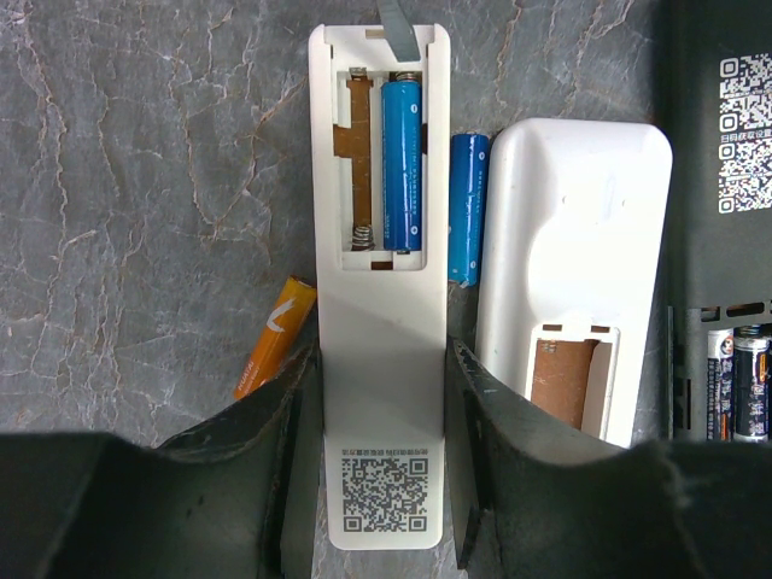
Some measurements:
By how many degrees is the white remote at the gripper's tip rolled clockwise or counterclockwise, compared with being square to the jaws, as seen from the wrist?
Counterclockwise by 2°
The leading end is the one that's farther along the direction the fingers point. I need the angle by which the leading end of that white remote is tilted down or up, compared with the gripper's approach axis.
Up by 51°
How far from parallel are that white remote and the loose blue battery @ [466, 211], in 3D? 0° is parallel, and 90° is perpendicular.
4°
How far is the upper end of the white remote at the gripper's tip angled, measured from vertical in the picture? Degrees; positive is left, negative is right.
2
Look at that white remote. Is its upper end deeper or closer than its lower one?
Closer
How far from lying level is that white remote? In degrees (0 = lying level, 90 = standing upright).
1°
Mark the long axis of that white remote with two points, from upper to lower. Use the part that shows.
[372, 0] and [389, 550]
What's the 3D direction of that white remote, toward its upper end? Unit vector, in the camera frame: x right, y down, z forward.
(-0.03, -0.98, -0.18)
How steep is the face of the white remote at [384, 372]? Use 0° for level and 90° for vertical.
1°
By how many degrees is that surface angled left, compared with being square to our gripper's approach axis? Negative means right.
-1
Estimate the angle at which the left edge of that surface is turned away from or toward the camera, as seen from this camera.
0°
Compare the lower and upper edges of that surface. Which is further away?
Lower
